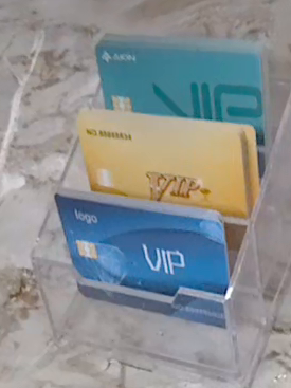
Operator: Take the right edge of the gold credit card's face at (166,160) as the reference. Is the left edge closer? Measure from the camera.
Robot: No
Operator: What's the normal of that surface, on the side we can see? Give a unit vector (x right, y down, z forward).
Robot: (-0.55, 0.01, -0.84)
